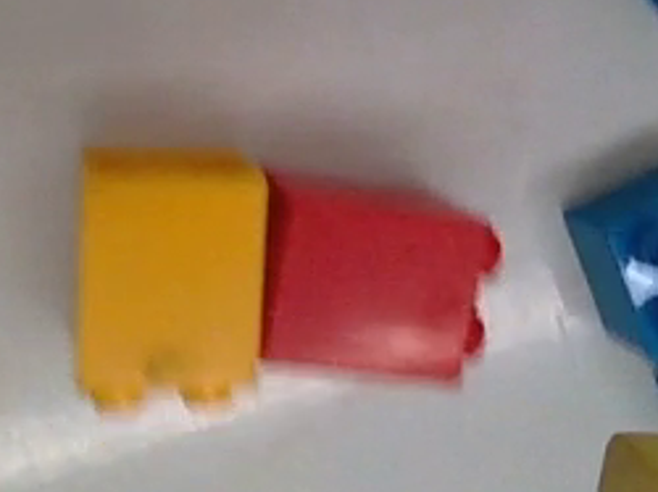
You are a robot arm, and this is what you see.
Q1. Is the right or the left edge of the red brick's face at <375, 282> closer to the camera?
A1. Left.

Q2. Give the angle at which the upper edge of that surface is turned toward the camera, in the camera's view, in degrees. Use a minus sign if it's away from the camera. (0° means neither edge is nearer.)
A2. 15

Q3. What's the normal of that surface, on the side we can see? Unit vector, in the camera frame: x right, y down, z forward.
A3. x=0.25, y=0.22, z=-0.94

